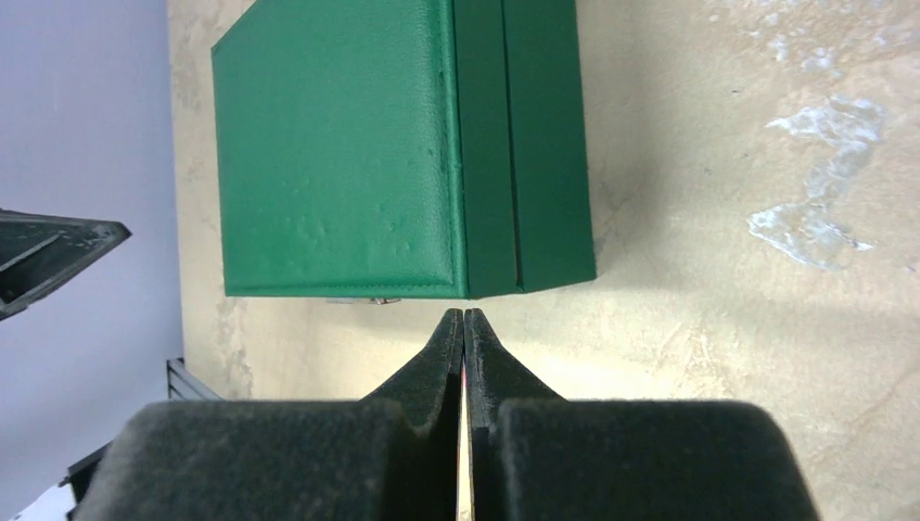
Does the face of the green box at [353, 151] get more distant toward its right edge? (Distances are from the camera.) no
